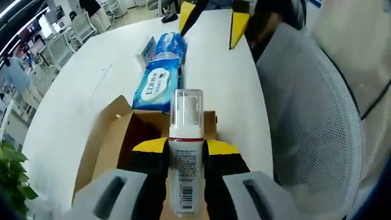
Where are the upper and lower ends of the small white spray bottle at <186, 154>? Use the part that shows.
<187, 89> and <184, 217>
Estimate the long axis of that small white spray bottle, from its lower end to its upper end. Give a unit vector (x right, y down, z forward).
x=0.01, y=-0.99, z=0.13
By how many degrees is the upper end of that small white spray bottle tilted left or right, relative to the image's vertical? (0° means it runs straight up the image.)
right by 1°
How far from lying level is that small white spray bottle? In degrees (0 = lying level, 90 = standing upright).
22°
